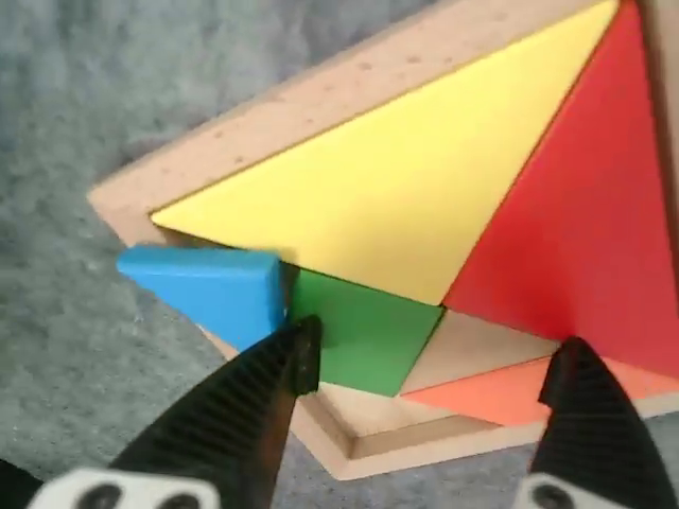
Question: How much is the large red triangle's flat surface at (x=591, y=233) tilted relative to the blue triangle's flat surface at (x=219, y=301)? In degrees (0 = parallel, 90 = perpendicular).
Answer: 11°

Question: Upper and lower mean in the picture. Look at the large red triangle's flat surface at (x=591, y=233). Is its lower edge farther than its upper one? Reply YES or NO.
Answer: YES

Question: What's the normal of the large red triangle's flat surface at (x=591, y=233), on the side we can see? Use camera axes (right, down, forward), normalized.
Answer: (-0.05, 0.63, -0.77)

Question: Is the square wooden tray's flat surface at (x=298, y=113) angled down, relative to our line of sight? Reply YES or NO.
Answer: YES

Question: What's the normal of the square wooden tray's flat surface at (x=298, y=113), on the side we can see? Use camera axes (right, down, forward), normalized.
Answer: (-0.06, 0.62, -0.79)

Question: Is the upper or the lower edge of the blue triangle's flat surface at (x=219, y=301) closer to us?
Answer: Upper

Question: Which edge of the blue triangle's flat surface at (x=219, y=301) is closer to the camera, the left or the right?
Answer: Right

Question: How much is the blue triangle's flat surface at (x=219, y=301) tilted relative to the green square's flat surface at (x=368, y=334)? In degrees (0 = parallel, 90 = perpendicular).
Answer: 11°

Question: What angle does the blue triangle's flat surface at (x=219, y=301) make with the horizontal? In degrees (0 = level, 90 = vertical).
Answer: 13°

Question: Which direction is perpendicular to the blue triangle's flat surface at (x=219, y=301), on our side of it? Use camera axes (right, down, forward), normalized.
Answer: (-0.09, 0.76, -0.64)

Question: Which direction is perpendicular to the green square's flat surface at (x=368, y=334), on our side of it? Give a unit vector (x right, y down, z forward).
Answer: (-0.08, 0.62, -0.78)

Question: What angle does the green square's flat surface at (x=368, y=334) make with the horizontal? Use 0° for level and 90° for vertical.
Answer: 3°

